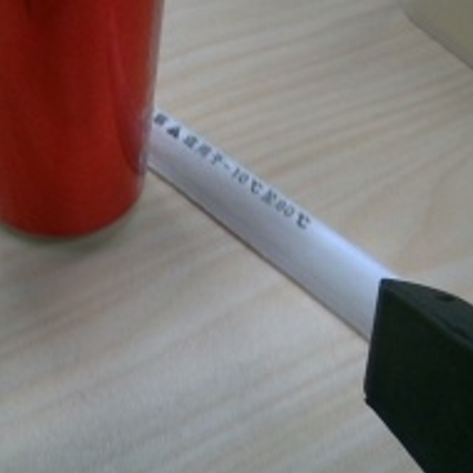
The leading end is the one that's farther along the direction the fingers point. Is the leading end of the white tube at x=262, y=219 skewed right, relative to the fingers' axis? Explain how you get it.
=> Ends: left x=142, y=129; right x=389, y=315
Axis, right to left (right, down, forward): [-0.76, -0.60, 0.24]
Fingers: [-0.19, -0.24, 0.95]
Result: no
